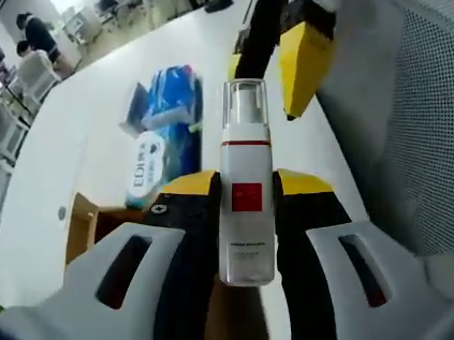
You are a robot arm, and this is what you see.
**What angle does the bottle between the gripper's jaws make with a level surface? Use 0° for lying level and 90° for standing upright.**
11°

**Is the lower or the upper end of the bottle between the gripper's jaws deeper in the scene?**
the upper end

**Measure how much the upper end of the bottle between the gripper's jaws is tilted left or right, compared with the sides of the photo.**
1° left

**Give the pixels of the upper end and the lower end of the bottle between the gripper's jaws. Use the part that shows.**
[243, 79] and [247, 286]

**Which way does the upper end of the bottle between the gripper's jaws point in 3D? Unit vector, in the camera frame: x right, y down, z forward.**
(0.01, -0.98, 0.22)

